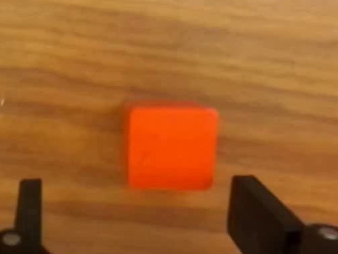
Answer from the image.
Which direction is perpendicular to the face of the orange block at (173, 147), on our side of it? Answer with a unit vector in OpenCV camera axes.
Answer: [0.13, 0.15, -0.98]
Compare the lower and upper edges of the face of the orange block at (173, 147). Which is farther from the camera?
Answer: The lower edge.
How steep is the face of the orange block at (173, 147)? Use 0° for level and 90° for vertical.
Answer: 1°.
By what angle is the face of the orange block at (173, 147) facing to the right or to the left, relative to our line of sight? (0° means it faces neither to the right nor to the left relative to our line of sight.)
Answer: To the right by 8°.
